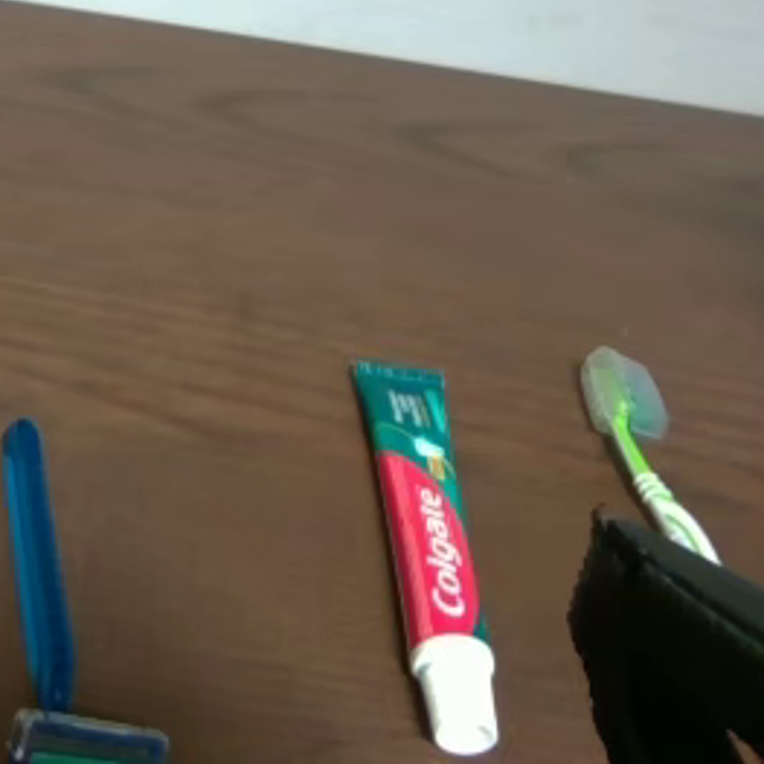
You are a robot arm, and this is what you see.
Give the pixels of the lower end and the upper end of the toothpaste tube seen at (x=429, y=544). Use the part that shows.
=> (x=465, y=754) and (x=397, y=357)
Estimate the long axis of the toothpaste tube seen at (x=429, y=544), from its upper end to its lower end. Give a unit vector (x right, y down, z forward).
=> x=0.09, y=0.70, z=-0.71
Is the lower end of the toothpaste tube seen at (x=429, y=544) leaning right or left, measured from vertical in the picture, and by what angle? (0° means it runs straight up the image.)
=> right by 10 deg
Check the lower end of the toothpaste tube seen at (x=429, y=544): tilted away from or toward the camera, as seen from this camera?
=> toward
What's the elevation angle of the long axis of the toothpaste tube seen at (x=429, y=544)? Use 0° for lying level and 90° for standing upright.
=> 1 deg
